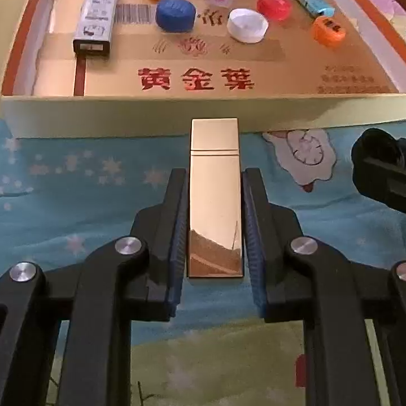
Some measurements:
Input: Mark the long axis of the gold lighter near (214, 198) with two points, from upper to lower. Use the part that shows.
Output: (212, 119) and (217, 278)
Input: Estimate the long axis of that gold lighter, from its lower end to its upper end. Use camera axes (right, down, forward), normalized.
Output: x=-0.02, y=-0.97, z=0.26
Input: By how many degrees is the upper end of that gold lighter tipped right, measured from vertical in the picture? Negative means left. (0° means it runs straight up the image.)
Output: -2
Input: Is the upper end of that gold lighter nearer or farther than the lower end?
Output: farther
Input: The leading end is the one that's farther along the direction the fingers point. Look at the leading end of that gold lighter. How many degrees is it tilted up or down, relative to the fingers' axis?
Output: 41° up
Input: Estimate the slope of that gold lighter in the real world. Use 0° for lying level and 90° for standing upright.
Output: 10°
